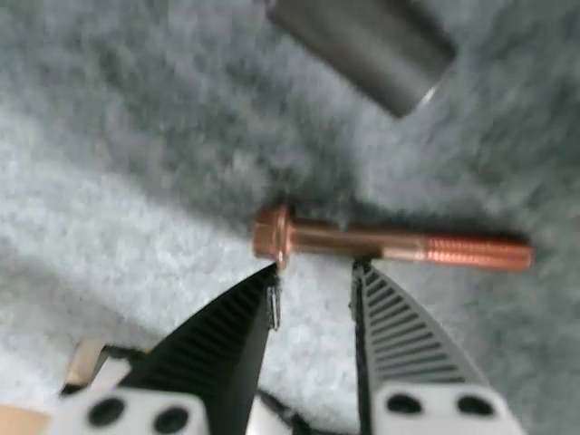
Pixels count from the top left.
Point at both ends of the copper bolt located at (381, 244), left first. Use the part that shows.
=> (252, 233) and (533, 257)
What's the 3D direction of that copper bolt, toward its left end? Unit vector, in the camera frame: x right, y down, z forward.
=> (-0.98, -0.07, 0.19)
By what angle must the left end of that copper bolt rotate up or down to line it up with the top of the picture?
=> Turn it 5 deg down.
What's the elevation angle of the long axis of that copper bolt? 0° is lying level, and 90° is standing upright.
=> 1 deg.
